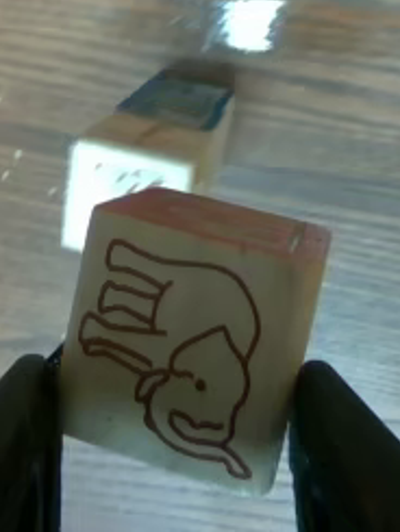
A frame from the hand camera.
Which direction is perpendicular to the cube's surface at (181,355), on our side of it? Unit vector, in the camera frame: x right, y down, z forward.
[-0.12, 0.12, -0.98]
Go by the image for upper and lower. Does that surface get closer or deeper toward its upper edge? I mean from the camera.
Closer.
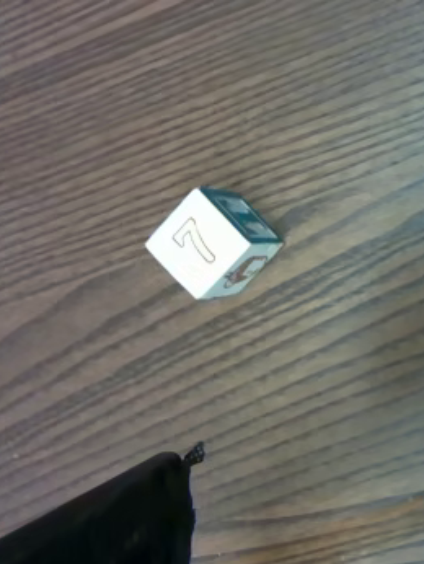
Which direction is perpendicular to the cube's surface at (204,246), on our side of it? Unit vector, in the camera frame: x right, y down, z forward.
[-0.48, 0.10, -0.87]
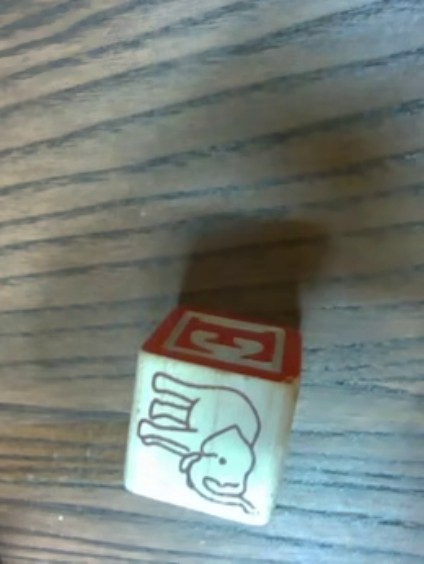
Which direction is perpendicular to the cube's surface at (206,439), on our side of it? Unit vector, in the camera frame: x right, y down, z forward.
[-0.18, 0.24, -0.95]
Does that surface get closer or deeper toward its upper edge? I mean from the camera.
Closer.
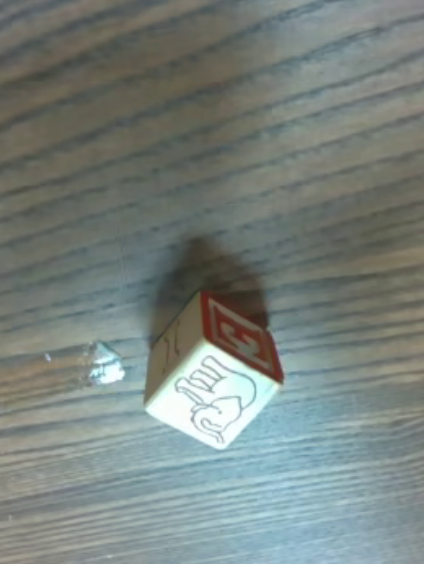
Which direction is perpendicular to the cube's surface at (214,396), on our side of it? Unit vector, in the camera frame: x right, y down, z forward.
[0.05, 0.46, -0.88]
